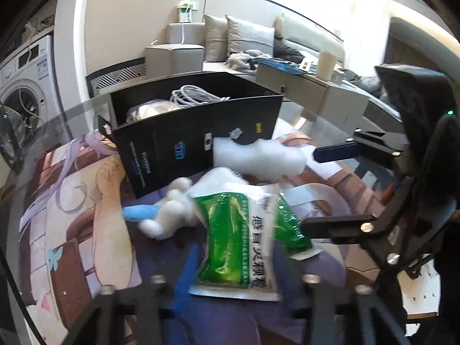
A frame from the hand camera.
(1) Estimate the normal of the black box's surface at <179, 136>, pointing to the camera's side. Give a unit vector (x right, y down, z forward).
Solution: x=0.58, y=0.59, z=-0.56
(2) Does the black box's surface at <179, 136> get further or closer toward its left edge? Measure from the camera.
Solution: Closer.
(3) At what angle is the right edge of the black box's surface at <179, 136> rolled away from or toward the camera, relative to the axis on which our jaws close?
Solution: 36 degrees away from the camera.
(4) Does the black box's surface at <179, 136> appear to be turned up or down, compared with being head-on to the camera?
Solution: Down.
